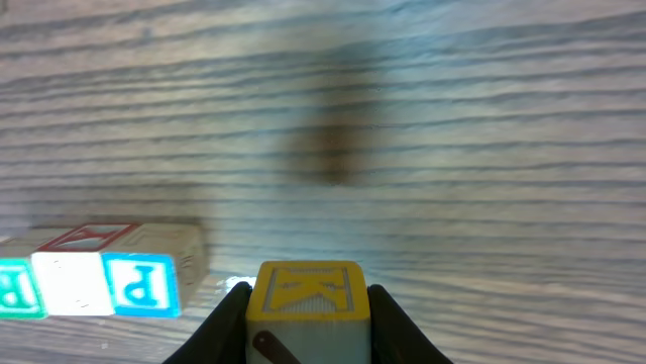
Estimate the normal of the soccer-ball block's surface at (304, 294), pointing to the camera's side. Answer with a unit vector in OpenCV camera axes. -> (0.01, -0.96, -0.27)
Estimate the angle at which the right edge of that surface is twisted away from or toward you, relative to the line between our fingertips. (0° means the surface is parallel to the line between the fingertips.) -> 0 degrees.
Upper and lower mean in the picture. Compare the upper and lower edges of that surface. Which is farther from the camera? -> Upper.
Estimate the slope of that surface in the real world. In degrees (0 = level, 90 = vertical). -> 89 degrees.
